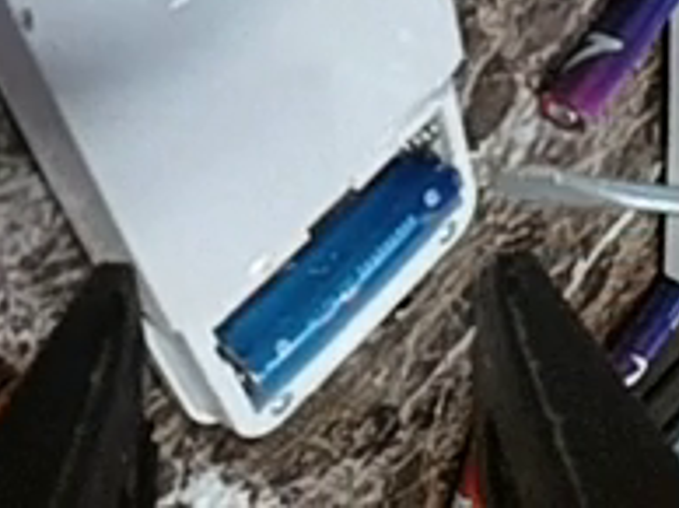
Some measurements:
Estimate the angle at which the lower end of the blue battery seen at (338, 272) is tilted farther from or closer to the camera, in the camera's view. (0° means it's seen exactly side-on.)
closer by 19 deg
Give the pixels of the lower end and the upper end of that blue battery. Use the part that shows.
(232, 382) and (440, 159)
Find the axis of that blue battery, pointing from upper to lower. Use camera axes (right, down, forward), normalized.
x=-0.63, y=0.70, z=-0.33
